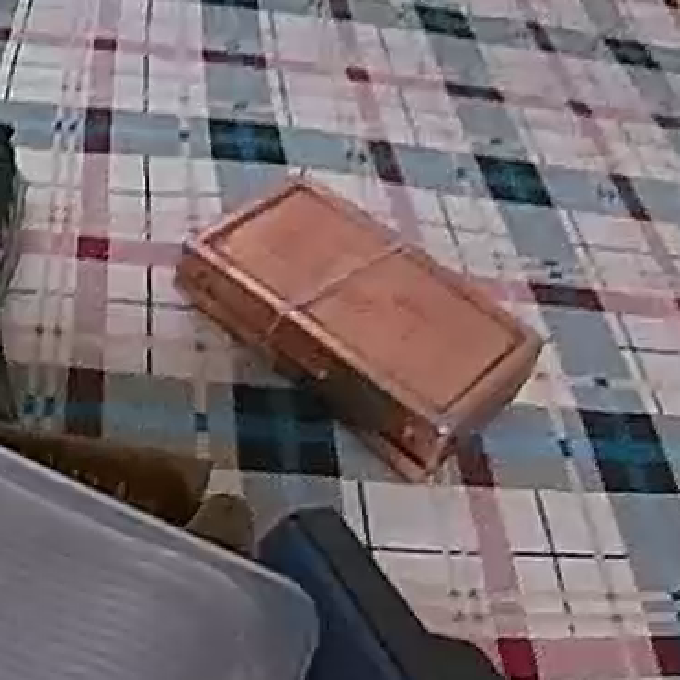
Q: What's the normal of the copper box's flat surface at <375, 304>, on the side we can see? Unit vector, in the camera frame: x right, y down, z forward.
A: x=0.18, y=-0.71, z=-0.68
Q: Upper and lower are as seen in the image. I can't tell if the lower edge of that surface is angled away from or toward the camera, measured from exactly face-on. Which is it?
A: Toward the camera.
